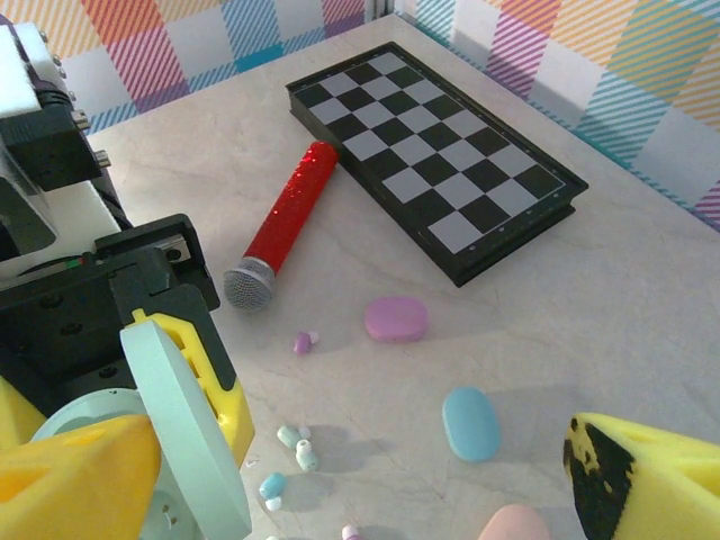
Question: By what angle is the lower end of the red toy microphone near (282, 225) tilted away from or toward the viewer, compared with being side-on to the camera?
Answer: 37° toward.

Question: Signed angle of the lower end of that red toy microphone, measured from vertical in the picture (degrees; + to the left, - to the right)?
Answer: 29

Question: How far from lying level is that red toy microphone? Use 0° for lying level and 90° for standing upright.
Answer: 3°.

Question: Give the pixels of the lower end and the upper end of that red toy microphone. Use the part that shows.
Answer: (236, 307) and (328, 143)

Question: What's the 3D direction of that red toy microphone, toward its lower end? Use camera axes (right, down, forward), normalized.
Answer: x=-0.30, y=0.77, z=-0.57

